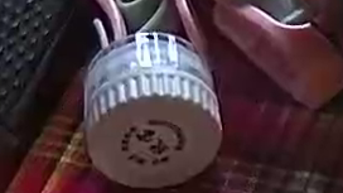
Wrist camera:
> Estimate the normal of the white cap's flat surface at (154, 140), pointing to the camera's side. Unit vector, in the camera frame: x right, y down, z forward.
(0.05, 0.70, -0.72)
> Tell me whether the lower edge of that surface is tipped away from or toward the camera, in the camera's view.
away
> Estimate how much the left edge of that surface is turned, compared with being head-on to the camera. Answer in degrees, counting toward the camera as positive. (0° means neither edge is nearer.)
4
